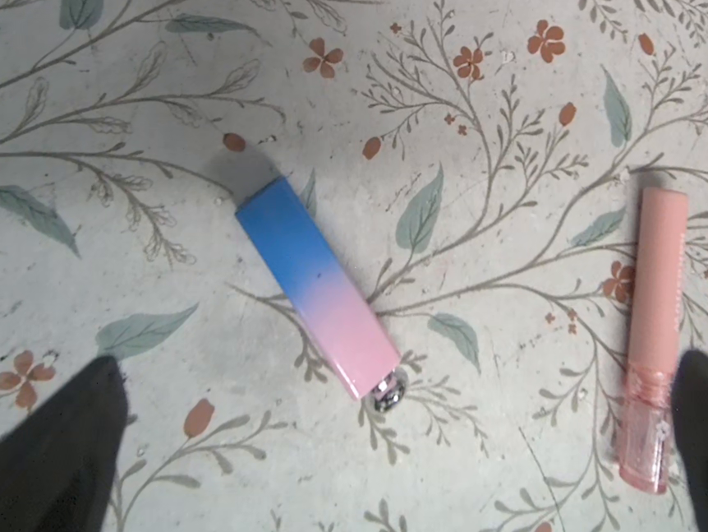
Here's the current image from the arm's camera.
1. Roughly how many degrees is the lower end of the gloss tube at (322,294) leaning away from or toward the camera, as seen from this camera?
15° away
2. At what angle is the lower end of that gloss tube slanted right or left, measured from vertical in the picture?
33° right
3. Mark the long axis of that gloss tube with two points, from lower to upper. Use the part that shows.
(394,405) and (256,192)
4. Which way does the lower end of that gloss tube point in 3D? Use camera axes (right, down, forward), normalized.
[0.57, 0.78, 0.24]
